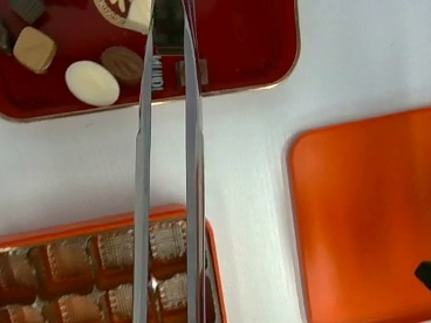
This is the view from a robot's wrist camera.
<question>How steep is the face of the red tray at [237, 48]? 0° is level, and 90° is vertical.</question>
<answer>1°</answer>
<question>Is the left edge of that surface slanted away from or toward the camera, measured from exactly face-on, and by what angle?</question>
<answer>Toward by 14°</answer>
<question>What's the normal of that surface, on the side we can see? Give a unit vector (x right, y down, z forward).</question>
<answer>[0.19, -0.03, -0.98]</answer>
